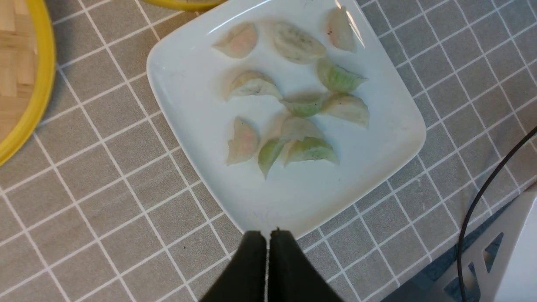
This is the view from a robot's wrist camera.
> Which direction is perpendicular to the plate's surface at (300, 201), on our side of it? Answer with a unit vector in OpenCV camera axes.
x=0.23, y=-0.13, z=-0.96
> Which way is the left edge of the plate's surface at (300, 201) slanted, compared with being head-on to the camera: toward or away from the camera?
toward the camera
